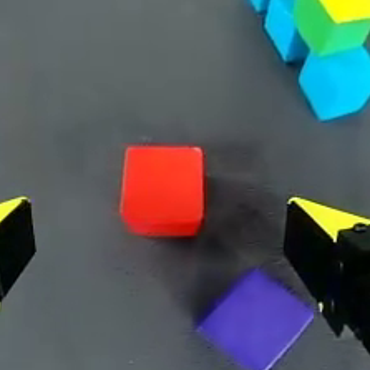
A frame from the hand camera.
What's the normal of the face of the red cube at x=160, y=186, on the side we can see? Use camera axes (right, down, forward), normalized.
(0.00, -0.33, -0.94)
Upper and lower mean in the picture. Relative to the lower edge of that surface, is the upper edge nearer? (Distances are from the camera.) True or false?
false
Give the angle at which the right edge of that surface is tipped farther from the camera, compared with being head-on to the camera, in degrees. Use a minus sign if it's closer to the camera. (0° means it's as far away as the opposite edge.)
-4
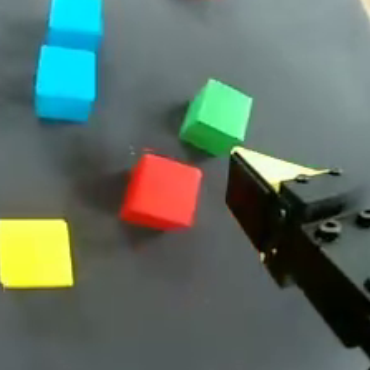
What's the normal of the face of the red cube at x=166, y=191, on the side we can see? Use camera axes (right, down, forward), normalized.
(0.38, -0.20, -0.90)
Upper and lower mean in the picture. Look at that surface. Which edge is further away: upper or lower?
the upper edge
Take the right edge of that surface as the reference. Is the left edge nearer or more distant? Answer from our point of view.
nearer
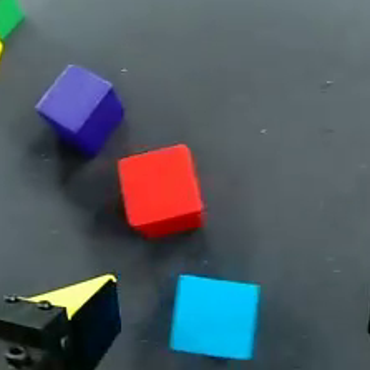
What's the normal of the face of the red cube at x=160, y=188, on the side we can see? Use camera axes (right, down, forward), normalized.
(-0.08, -0.29, -0.95)
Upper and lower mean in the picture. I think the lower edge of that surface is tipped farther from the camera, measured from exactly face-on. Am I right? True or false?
false
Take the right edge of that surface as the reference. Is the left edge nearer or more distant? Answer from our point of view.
more distant
